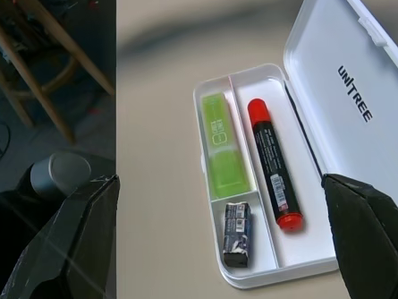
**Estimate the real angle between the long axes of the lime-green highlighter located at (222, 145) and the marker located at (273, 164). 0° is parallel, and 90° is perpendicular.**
1°

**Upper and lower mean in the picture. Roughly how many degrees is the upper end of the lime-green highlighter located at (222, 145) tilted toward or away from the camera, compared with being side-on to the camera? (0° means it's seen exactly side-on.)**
Away by 40°

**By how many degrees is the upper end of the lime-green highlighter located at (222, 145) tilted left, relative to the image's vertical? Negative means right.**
10

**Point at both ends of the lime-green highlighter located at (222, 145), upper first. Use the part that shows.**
(213, 94) and (230, 196)

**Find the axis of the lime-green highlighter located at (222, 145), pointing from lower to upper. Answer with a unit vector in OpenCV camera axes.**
x=-0.09, y=-0.77, z=0.63

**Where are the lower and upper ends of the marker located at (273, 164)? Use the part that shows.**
(292, 231) and (254, 99)

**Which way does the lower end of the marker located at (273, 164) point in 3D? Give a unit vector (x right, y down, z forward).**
x=0.10, y=0.76, z=-0.64

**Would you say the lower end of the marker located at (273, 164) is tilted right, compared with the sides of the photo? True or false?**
True

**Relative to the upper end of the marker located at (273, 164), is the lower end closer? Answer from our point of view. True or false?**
True

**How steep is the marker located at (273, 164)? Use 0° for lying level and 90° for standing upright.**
0°

